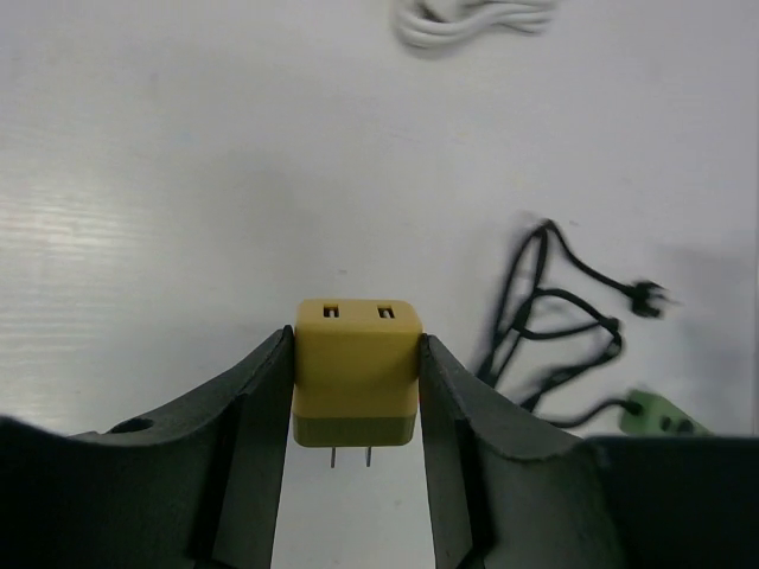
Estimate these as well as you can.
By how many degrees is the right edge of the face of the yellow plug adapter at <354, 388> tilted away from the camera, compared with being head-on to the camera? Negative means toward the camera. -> 3
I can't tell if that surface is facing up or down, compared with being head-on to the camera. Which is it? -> down
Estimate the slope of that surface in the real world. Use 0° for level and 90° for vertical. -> 31°
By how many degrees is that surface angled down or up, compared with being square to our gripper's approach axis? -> 29° up
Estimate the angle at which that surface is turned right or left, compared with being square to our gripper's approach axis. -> 7° right
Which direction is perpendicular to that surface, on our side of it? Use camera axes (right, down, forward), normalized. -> x=0.10, y=0.36, z=-0.93
